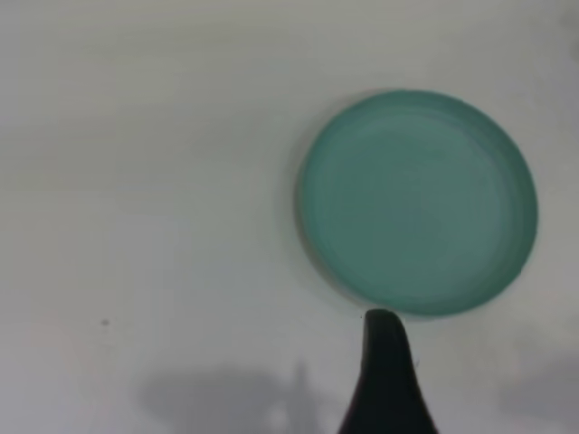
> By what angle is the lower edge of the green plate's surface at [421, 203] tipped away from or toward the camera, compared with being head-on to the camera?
20° toward
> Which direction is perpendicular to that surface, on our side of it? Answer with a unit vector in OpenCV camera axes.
[0.06, -0.30, -0.95]
